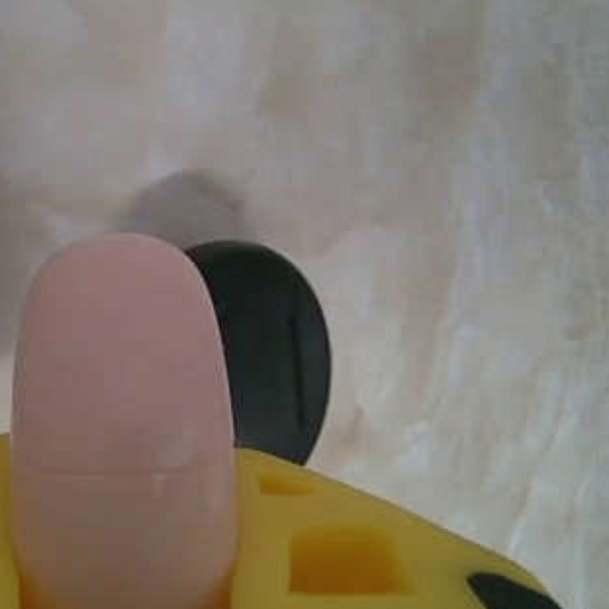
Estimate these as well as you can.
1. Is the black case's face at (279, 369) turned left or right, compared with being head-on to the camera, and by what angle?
52° right
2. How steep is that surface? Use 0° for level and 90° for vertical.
3°
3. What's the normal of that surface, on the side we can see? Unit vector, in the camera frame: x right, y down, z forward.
(0.81, 0.03, -0.59)
